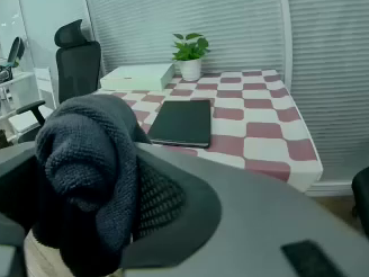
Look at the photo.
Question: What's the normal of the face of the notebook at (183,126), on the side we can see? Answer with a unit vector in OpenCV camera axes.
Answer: x=-0.04, y=-0.81, z=-0.59

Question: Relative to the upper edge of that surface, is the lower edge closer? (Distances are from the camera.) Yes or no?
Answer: Yes.

